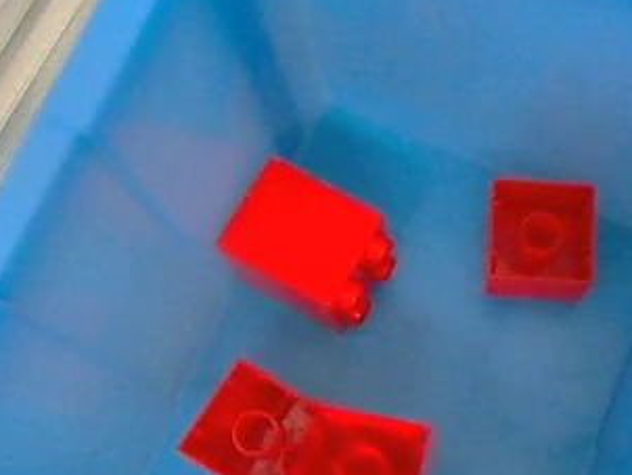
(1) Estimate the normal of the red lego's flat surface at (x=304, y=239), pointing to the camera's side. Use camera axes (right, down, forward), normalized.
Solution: (-0.15, -0.33, -0.93)
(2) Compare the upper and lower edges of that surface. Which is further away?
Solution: upper
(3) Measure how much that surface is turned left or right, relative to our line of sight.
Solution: 10 degrees left
